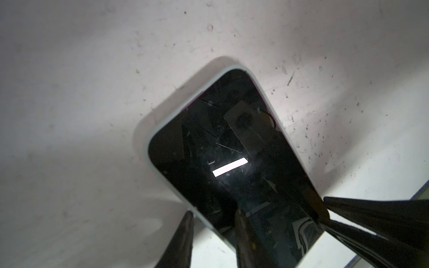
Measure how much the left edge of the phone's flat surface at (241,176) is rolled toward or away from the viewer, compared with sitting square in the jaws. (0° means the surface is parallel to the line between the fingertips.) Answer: toward by 18°
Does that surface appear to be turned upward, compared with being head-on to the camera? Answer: no
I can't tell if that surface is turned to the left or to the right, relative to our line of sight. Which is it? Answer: right
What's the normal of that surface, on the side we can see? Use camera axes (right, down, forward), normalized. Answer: [0.33, 0.15, -0.93]
